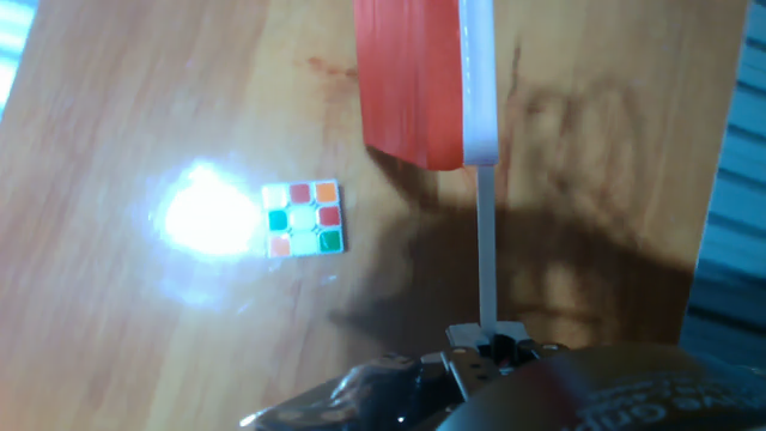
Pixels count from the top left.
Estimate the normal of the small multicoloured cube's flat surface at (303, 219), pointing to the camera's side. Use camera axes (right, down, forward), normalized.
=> x=0.19, y=-0.03, z=-0.98
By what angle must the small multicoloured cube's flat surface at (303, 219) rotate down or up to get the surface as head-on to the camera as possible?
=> turn it down by 1°
